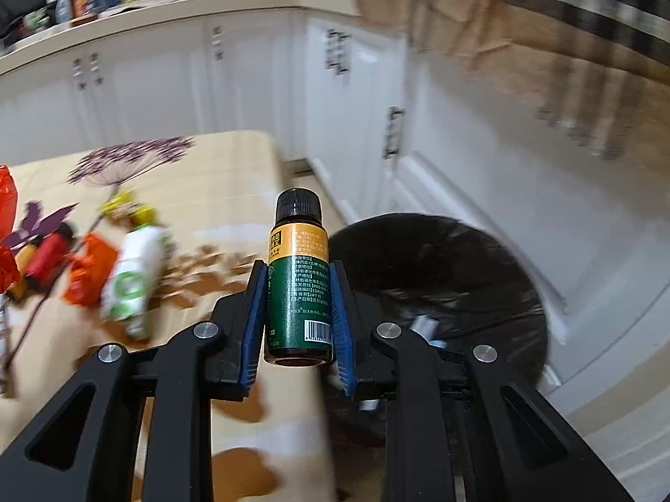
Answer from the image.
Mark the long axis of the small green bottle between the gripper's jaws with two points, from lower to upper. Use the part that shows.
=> <297, 366> and <301, 188>
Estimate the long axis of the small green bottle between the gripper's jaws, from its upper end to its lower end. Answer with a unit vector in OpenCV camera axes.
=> [0.05, 0.84, -0.54]
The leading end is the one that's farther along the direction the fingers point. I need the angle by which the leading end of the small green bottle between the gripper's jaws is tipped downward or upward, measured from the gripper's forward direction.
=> Up by 32 degrees
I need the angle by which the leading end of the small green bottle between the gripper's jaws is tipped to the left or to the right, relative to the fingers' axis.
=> Right by 1 degree
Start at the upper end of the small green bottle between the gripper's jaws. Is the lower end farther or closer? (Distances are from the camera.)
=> Closer
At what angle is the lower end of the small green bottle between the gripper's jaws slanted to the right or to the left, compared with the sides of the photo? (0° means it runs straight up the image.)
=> Left by 1 degree
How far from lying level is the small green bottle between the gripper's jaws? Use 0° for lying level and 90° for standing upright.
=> 10 degrees
